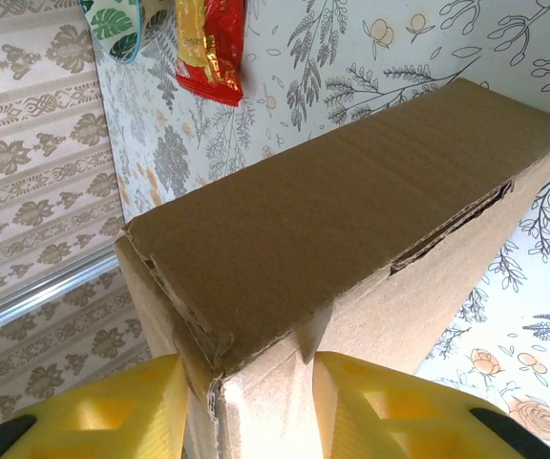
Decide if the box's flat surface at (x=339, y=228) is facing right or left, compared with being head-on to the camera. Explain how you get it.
Normal (right, down, forward): (0.07, -0.68, -0.73)
Result: right
